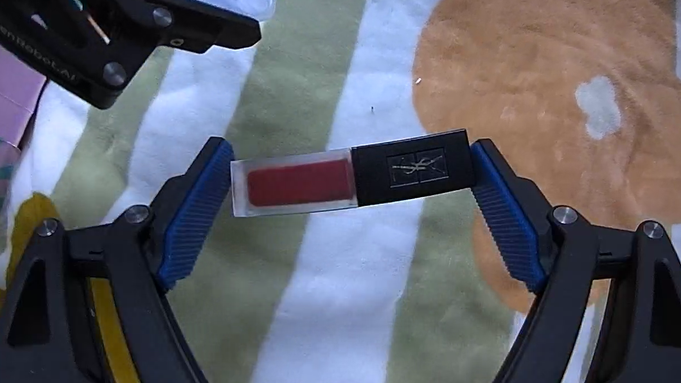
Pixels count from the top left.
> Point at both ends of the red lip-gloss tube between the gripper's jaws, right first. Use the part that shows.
(470,153) and (231,194)
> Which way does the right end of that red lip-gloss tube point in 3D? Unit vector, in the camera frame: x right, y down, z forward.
[0.97, -0.16, -0.17]
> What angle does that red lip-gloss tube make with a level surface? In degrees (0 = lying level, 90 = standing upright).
0 degrees.
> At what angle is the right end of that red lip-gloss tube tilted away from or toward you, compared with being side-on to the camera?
Toward by 8 degrees.
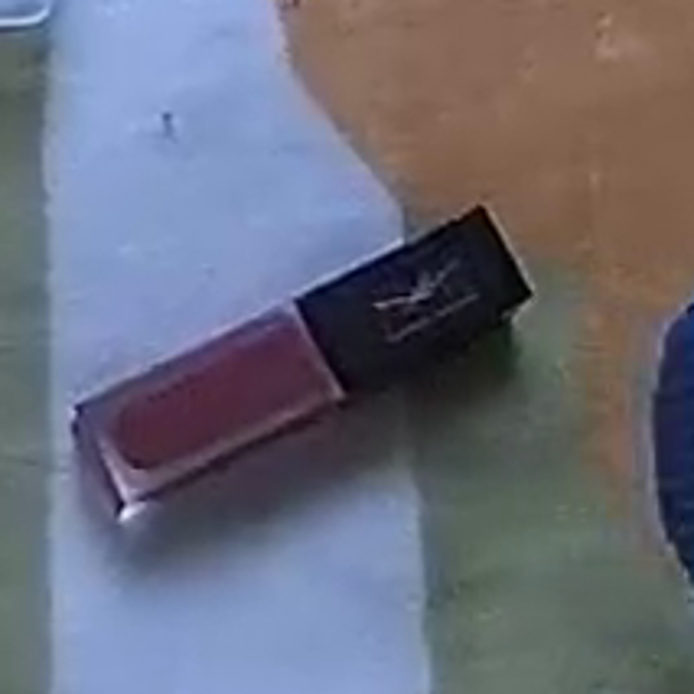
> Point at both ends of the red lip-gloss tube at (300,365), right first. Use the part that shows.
(511,255) and (86,468)
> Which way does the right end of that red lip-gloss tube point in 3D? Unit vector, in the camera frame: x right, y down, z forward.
[0.88, -0.44, 0.17]
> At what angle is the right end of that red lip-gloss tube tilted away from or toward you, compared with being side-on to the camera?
Away by 8 degrees.
